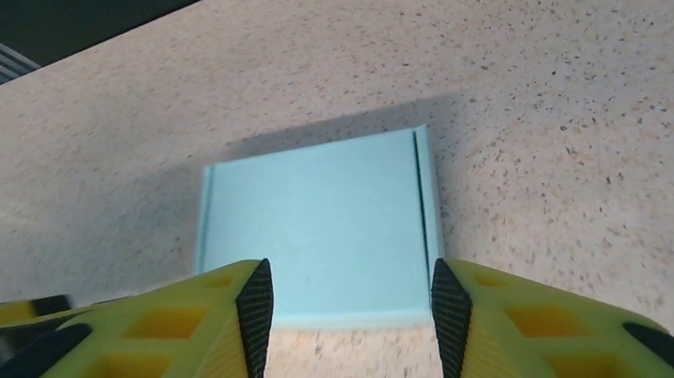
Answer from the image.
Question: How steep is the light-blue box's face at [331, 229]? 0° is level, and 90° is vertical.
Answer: 0 degrees

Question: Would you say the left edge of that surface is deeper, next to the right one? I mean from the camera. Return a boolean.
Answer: True

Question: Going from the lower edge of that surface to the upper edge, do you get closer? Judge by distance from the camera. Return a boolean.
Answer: False

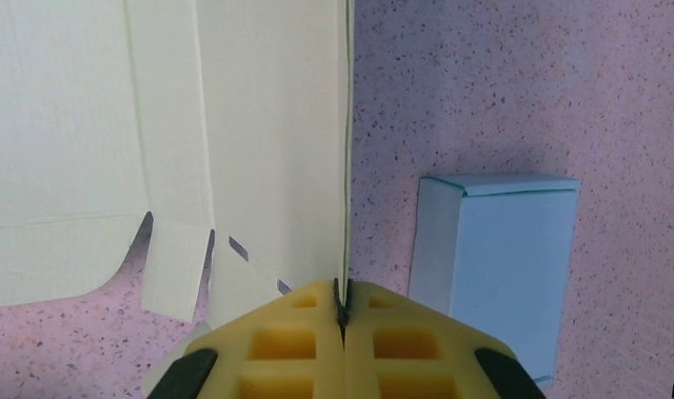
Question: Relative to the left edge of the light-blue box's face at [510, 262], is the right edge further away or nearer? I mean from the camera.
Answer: Further away

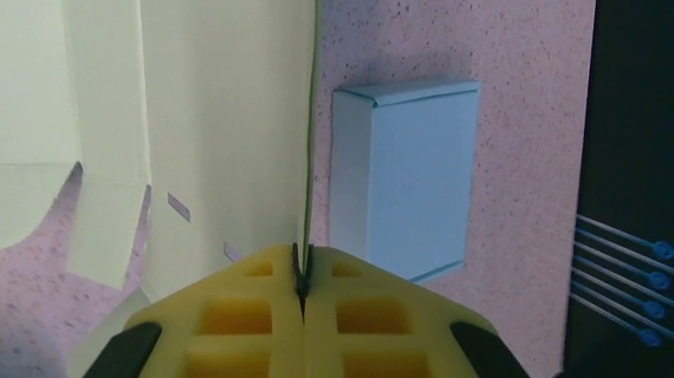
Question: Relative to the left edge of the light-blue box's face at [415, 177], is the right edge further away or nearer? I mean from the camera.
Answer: Further away

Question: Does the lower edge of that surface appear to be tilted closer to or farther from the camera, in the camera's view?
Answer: Farther

